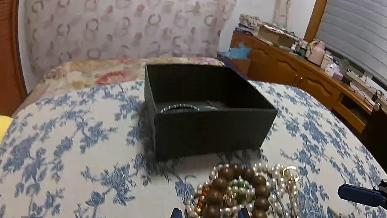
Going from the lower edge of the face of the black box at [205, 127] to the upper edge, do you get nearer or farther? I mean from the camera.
Nearer.
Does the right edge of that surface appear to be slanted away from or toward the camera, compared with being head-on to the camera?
Away.
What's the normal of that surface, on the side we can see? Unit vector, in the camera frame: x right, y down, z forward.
(0.27, 0.54, -0.79)
